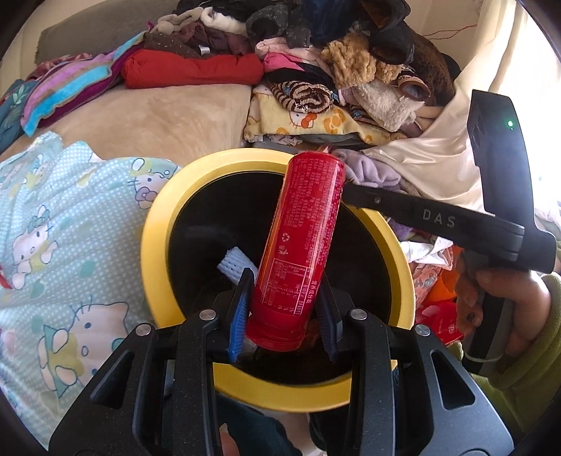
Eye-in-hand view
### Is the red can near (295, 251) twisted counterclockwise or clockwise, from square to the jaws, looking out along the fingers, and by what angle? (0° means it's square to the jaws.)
16° clockwise

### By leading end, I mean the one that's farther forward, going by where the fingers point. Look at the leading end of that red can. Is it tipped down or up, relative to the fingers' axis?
up

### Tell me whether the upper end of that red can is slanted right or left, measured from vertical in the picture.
right

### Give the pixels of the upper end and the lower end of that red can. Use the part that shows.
(321, 152) and (267, 349)

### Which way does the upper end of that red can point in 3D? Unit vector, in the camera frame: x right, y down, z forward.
x=0.26, y=-0.96, z=0.07

